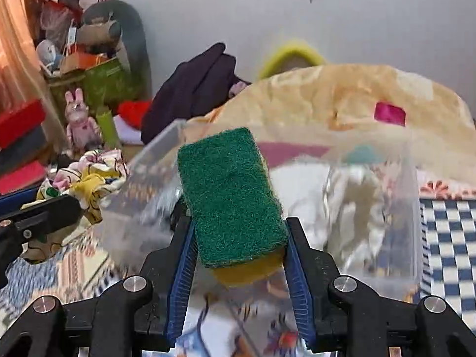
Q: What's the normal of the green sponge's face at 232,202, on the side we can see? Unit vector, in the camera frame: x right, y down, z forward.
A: x=-0.18, y=-0.46, z=-0.87
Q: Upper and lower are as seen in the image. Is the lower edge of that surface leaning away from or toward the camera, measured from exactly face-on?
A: toward the camera
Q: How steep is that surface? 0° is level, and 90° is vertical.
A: 26 degrees
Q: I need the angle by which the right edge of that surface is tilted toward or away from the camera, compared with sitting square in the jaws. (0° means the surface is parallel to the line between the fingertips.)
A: 11 degrees toward the camera
